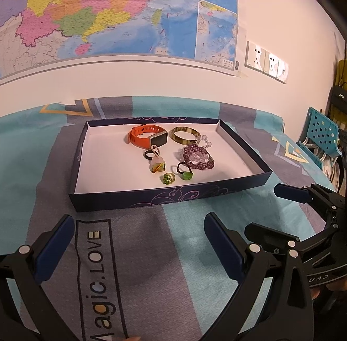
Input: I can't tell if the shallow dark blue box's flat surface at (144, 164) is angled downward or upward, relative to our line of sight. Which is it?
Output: up
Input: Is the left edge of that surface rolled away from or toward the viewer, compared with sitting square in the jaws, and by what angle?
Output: 2 deg toward
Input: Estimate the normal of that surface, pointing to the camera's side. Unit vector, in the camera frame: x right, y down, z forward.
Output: [0.18, -0.73, -0.66]
